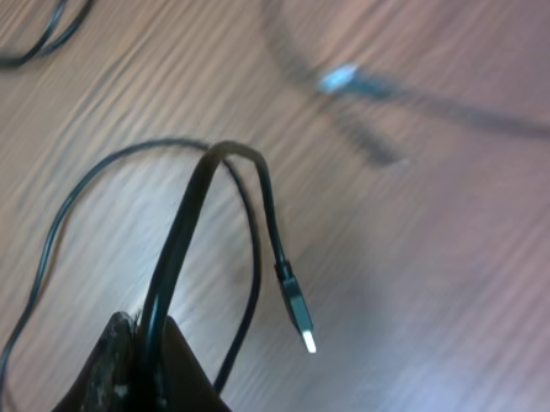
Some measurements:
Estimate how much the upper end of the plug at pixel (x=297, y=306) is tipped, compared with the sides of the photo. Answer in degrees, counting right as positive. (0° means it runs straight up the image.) -20
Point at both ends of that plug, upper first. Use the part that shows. (x=281, y=263) and (x=314, y=353)
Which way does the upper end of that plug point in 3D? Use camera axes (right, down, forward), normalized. (-0.33, -0.94, 0.01)
